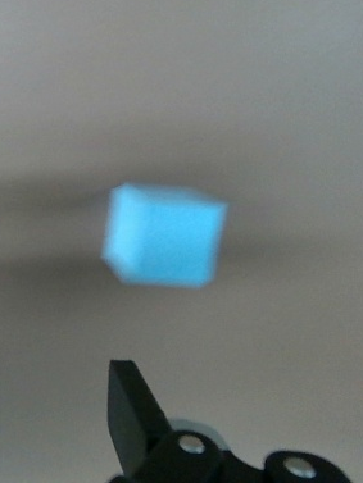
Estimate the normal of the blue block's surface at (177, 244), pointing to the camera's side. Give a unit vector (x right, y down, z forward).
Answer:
x=0.31, y=0.27, z=-0.91
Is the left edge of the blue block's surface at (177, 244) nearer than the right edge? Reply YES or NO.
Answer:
YES
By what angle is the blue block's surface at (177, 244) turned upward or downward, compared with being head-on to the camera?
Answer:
down by 17 degrees
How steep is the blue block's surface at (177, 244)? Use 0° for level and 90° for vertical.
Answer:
5 degrees
